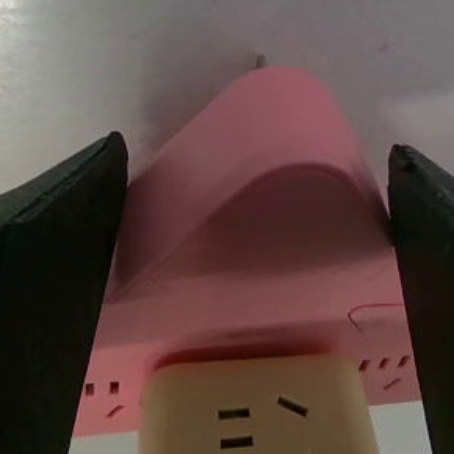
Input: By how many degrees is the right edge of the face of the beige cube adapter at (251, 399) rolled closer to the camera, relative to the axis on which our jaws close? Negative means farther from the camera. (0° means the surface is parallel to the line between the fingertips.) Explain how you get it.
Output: Normal (right, down, forward): [0.04, -0.64, -0.77]
Line between the fingertips: [1.00, 0.02, -0.09]
Result: -6
